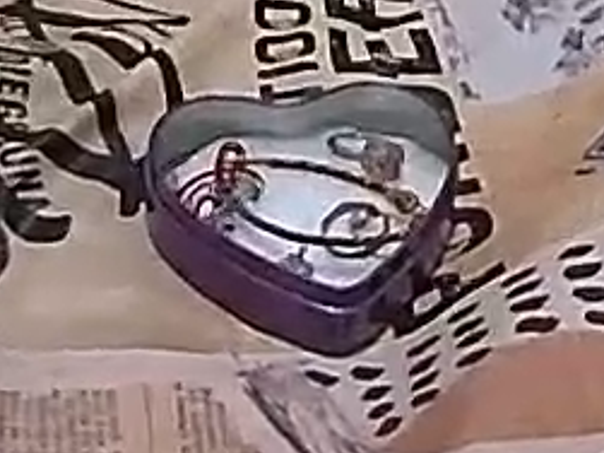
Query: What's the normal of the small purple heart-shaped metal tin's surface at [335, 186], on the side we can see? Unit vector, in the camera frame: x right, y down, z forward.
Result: (-0.03, -0.62, -0.78)
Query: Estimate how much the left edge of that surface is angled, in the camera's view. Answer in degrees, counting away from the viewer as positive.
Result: 1
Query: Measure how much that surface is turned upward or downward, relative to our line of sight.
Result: 40 deg upward
